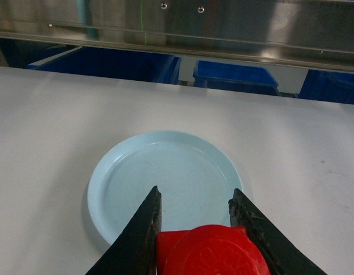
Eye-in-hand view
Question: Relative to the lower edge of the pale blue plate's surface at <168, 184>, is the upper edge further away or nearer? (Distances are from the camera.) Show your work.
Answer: Normal (right, down, forward): [0.07, -0.70, -0.71]
Result: further away

